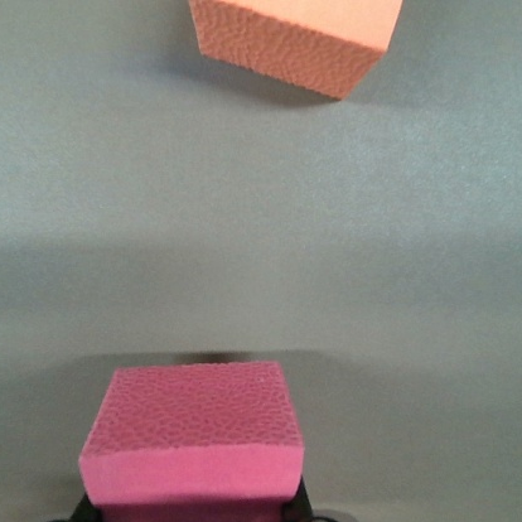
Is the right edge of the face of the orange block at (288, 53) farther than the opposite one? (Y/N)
N

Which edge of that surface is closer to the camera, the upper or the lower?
Upper

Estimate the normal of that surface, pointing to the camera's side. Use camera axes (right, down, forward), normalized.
[-0.29, 0.95, 0.06]

